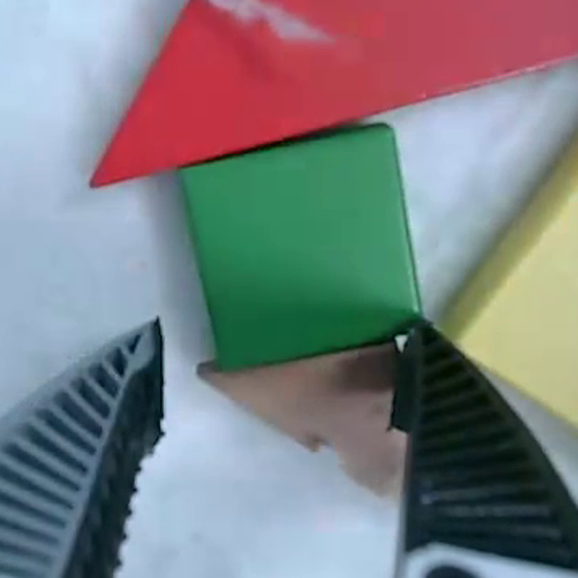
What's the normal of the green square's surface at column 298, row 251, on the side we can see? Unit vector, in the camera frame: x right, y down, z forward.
(0.07, 0.26, -0.96)
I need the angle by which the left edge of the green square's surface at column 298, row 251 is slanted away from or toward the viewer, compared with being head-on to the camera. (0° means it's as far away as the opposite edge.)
5 degrees toward
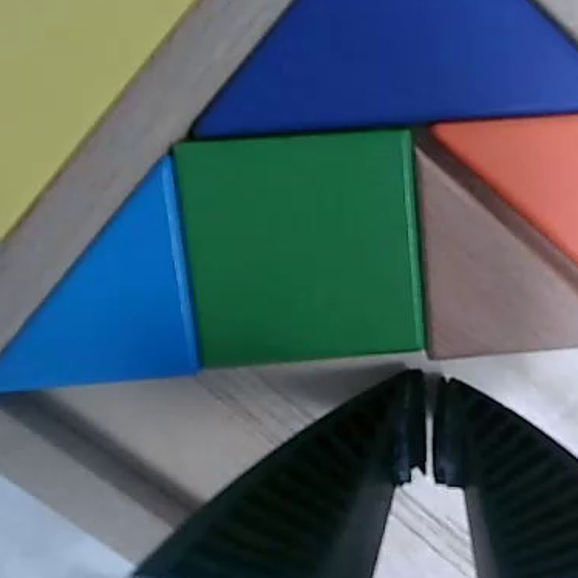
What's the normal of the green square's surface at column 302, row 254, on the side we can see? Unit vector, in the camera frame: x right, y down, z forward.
(-0.16, 0.19, -0.97)
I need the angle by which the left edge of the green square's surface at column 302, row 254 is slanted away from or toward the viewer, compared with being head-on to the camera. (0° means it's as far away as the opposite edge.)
8 degrees away
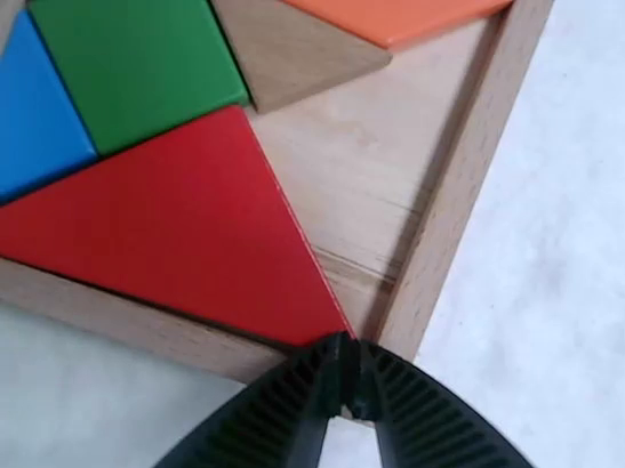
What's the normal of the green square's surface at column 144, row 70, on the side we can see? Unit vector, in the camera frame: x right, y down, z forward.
(0.03, -0.02, -1.00)
